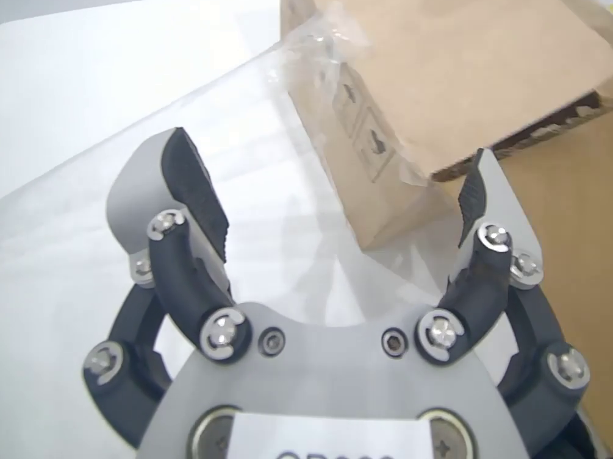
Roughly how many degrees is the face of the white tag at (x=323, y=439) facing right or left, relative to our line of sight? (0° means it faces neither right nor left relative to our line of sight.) left by 3°
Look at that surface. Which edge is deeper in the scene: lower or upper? upper
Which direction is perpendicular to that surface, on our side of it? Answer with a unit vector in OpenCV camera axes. (-0.08, -0.63, -0.78)
